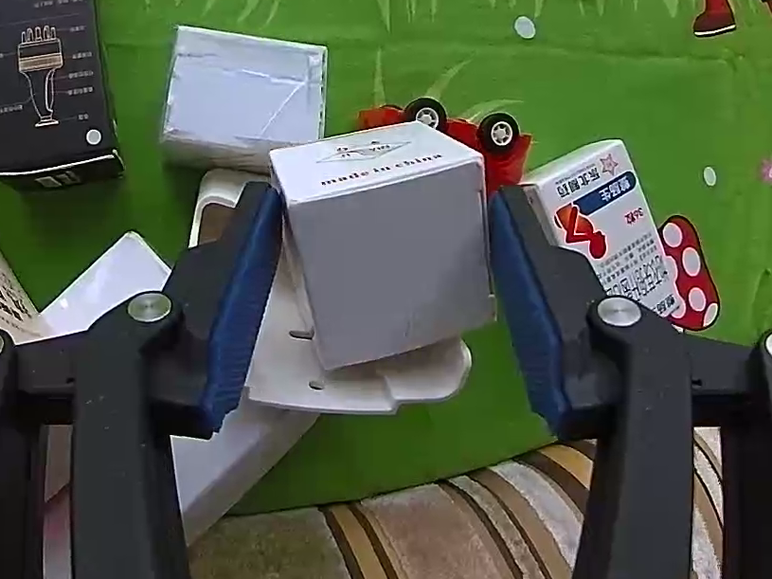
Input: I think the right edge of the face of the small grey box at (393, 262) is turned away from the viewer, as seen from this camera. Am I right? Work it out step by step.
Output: Normal (right, down, forward): x=0.20, y=0.44, z=-0.88
Result: Yes
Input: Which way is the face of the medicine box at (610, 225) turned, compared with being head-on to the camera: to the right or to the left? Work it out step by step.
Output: Normal (right, down, forward): x=0.28, y=0.06, z=-0.96
Result: Right
